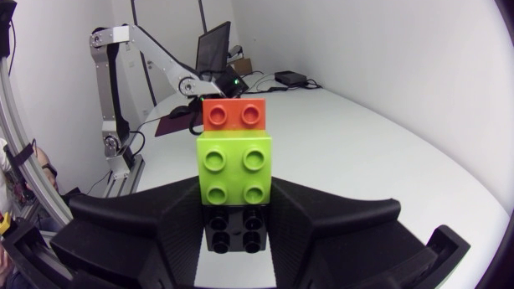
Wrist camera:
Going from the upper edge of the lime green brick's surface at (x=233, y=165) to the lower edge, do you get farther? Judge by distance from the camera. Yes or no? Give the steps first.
Normal (right, down, forward): [0.12, 0.22, -0.97]
Result: Yes
